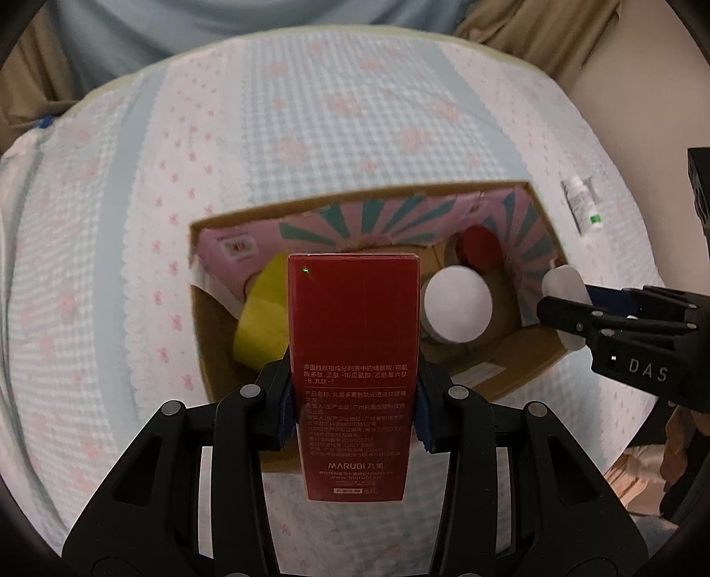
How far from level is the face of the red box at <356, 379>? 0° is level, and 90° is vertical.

20°

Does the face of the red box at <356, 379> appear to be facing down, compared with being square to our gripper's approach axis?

no

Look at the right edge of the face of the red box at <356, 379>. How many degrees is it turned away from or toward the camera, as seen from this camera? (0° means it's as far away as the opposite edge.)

toward by 1°

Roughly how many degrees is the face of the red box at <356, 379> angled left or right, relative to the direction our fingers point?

left by 2°

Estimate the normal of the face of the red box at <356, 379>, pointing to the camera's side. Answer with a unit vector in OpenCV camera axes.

[-0.01, 0.05, -1.00]

